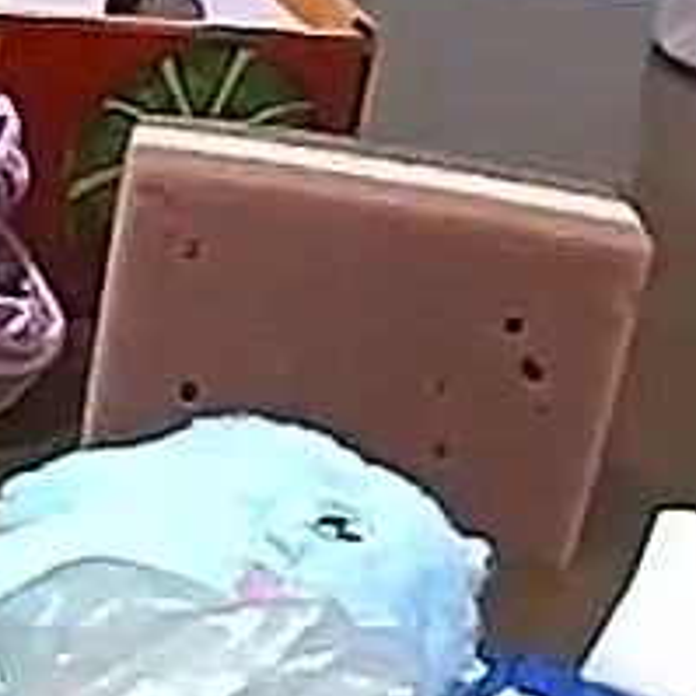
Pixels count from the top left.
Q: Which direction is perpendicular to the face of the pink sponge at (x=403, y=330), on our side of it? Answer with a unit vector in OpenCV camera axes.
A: x=0.13, y=0.37, z=-0.92
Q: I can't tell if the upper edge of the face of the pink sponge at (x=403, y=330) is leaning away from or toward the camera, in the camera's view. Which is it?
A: toward
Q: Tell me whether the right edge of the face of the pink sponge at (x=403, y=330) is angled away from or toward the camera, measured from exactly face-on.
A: away
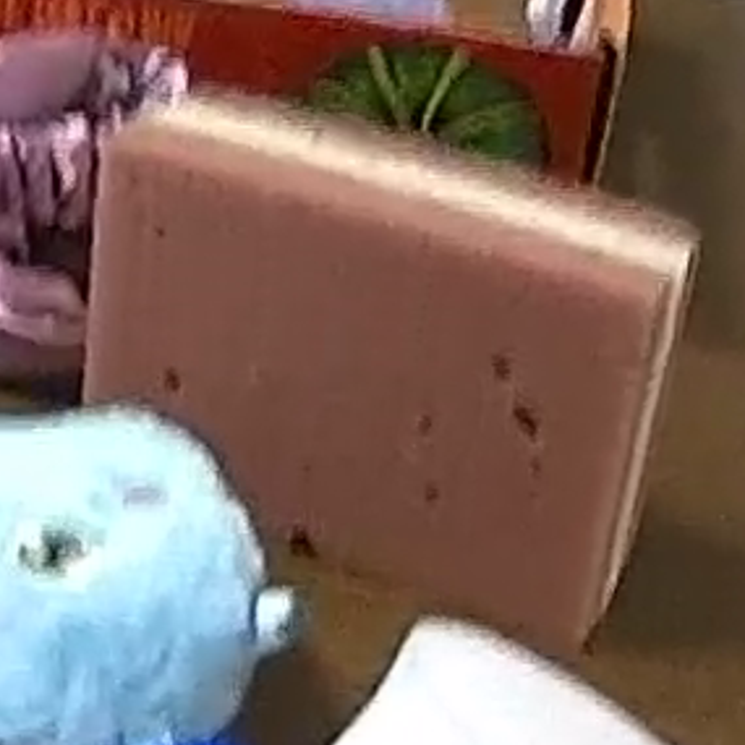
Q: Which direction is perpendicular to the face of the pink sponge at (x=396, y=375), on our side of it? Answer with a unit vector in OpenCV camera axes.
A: x=-0.38, y=0.38, z=-0.85
